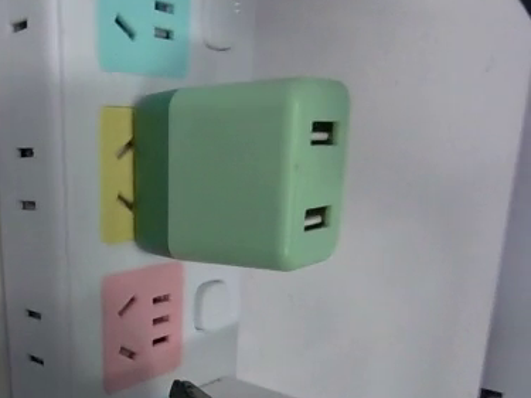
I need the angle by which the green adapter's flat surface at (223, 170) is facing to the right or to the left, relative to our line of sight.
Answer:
left by 26 degrees
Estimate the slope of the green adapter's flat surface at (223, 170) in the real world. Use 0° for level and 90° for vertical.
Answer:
81 degrees
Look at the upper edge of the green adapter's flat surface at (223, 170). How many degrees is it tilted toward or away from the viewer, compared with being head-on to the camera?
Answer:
toward by 1 degree
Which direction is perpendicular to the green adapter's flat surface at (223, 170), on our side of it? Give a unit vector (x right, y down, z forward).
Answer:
[-0.37, 0.06, -0.93]
